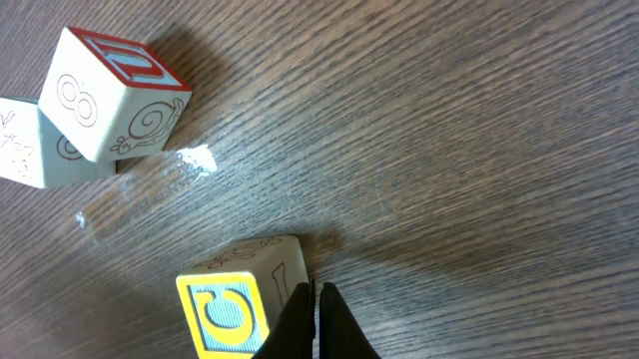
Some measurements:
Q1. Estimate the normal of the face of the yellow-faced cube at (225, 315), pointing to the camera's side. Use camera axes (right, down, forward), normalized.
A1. x=-0.35, y=0.15, z=-0.92

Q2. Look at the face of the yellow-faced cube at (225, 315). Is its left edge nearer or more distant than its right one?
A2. More distant.

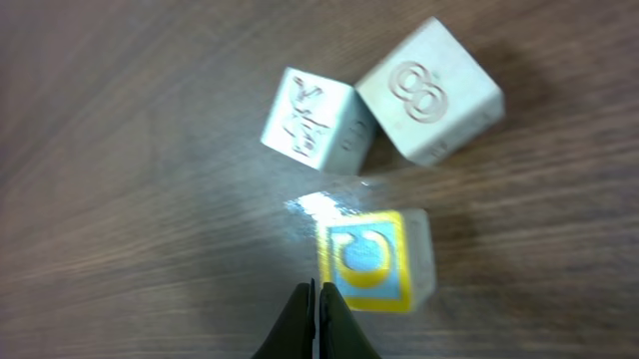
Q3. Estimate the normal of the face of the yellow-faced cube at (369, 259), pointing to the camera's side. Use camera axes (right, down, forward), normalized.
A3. x=-0.54, y=-0.10, z=-0.83

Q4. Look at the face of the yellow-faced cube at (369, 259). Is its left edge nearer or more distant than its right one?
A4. More distant.

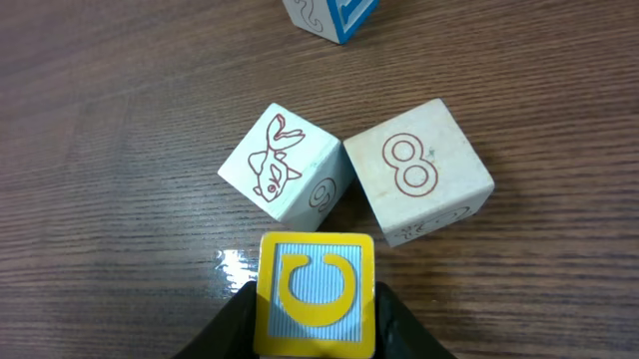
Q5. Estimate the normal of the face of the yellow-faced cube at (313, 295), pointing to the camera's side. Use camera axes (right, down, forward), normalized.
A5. x=-0.12, y=-0.33, z=-0.93

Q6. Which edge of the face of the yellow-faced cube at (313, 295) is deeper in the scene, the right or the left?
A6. The left edge.

